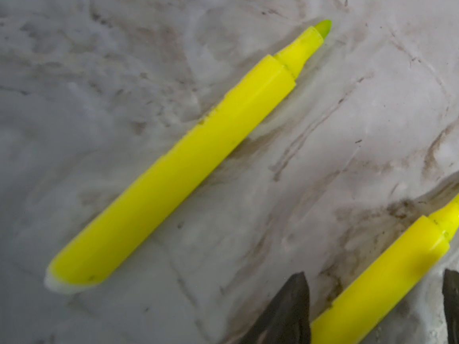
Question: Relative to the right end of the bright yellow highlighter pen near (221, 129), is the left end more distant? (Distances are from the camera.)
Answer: Yes

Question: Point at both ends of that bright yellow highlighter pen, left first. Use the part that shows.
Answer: (58, 293) and (330, 21)

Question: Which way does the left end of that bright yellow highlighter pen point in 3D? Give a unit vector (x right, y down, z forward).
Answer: (-0.65, 0.72, 0.24)

